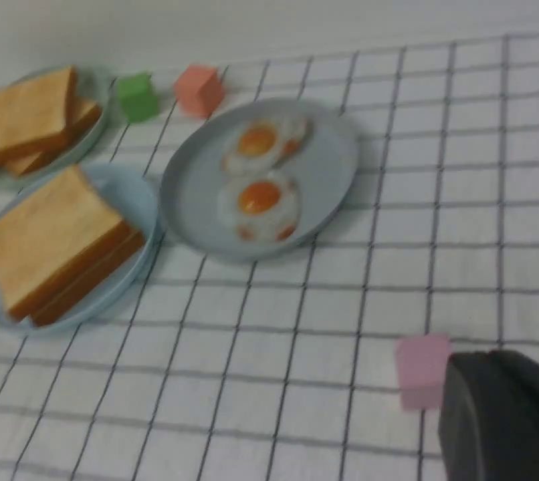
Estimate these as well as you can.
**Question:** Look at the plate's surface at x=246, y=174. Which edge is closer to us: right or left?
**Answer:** The right edge

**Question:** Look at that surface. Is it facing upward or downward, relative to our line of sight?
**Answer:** Upward

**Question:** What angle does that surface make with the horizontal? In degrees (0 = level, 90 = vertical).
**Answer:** 4°

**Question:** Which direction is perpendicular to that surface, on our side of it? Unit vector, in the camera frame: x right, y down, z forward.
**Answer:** x=-0.29, y=-0.56, z=-0.78

